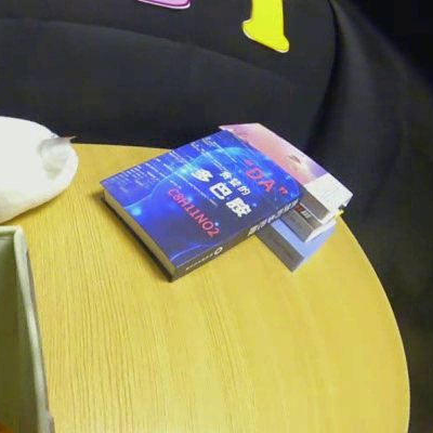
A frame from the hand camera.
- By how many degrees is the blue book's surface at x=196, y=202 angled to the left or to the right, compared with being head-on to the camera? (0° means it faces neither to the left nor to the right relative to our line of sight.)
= 12° to the right
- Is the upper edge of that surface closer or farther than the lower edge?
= farther
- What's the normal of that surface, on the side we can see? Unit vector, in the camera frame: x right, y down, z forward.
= [0.20, -0.63, -0.75]
